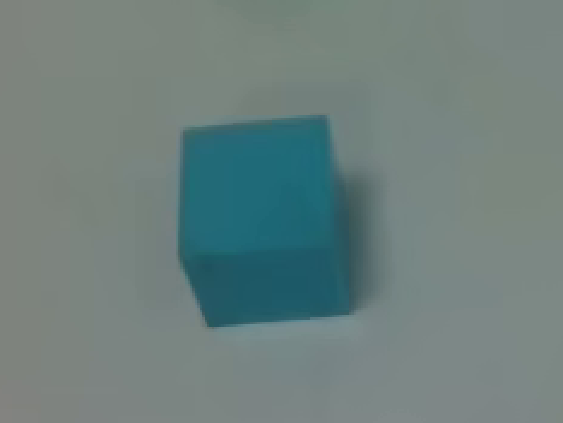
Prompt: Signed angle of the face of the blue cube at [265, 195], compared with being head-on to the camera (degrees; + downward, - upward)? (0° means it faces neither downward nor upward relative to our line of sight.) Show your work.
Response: Normal (right, down, forward): x=-0.13, y=-0.53, z=-0.84
Result: -33

